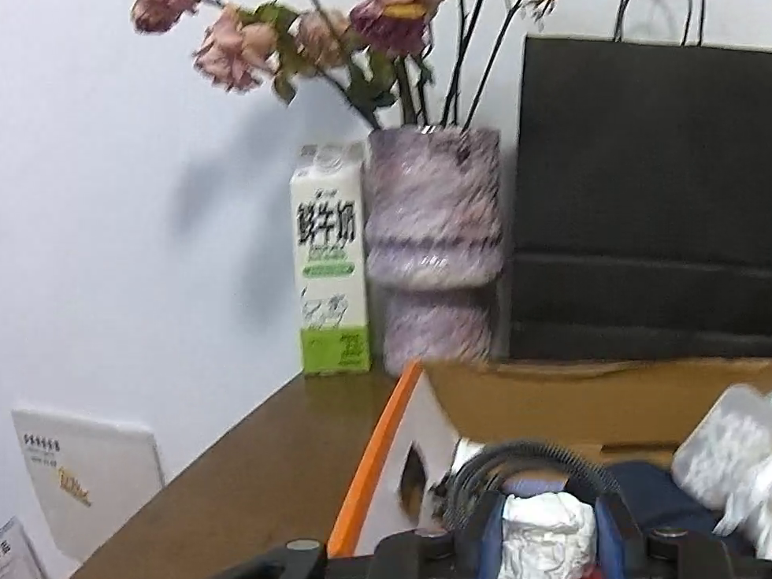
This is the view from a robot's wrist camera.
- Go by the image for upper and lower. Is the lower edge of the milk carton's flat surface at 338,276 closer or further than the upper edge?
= Further.
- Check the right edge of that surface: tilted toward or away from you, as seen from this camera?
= Toward me.
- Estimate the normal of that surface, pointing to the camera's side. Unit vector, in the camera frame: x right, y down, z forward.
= (-0.09, 0.18, -0.98)
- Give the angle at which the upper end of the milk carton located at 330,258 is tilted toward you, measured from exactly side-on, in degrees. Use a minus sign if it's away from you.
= 7
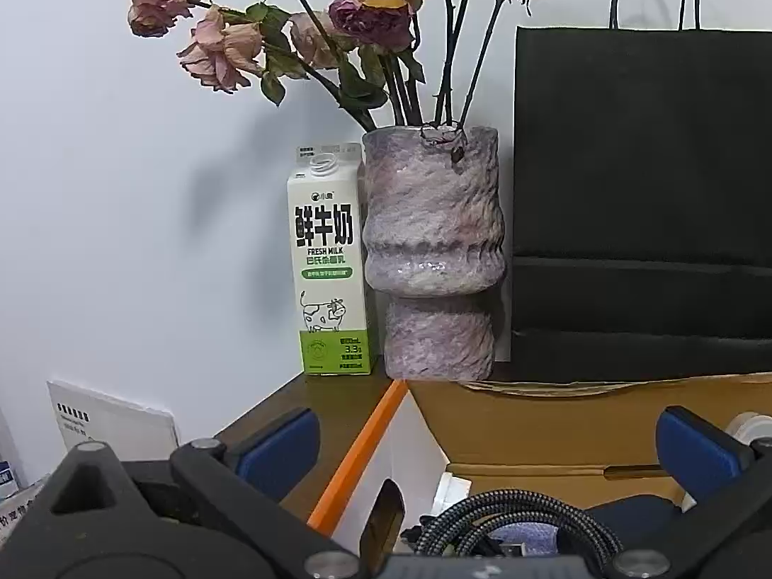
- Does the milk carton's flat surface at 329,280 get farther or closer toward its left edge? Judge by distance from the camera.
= Farther.
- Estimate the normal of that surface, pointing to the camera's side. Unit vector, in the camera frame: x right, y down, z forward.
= (-0.14, 0.20, -0.97)
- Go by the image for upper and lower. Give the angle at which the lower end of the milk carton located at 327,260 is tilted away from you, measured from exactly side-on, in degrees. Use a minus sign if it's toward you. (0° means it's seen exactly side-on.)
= 8
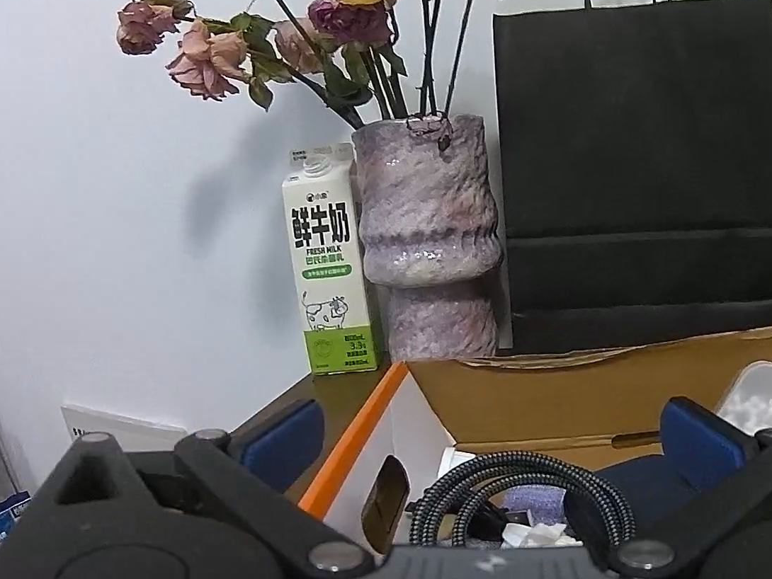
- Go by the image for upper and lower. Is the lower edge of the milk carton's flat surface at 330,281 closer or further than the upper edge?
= Further.
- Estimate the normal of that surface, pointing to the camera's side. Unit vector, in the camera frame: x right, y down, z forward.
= (-0.15, 0.19, -0.97)
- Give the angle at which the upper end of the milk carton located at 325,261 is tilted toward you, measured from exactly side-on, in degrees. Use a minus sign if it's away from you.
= 5
